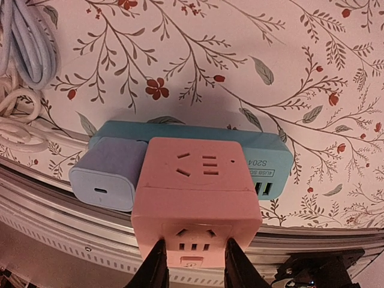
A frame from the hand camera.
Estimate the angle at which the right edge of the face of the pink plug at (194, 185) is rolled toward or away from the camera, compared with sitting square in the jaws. away from the camera by 6 deg
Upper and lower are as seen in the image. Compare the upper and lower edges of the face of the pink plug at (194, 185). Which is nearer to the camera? the lower edge
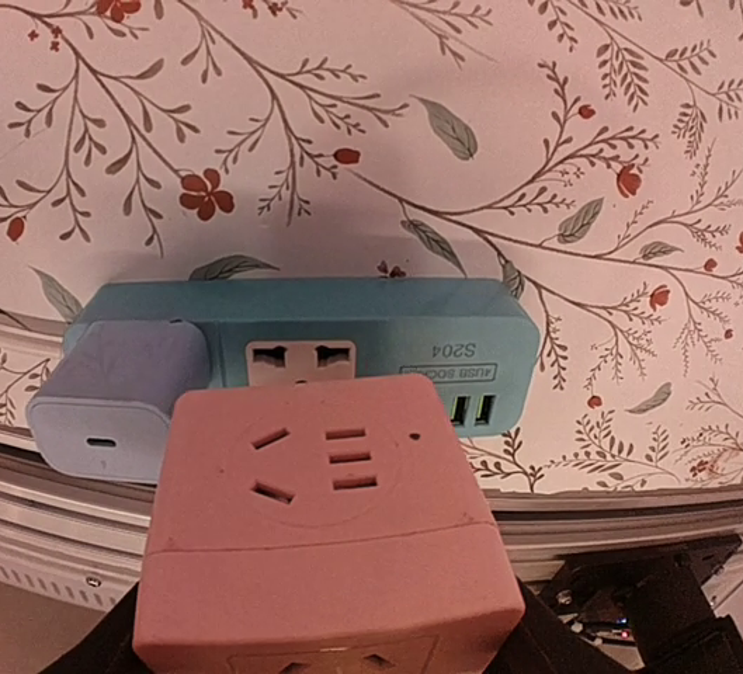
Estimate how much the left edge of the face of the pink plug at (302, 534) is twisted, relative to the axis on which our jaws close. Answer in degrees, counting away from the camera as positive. 0
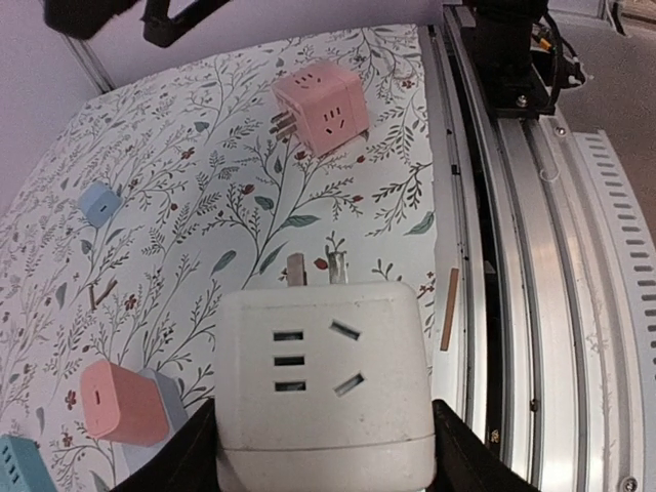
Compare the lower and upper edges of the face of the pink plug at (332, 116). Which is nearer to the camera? the upper edge
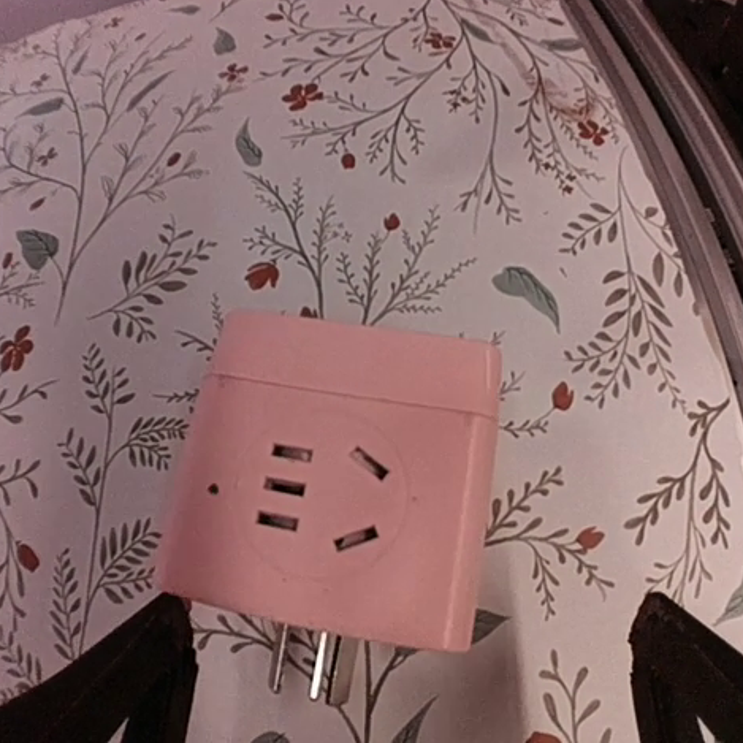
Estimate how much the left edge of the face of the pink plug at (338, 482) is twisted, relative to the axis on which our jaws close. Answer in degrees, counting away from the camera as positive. 0
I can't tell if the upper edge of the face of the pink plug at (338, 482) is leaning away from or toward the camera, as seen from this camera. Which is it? away from the camera
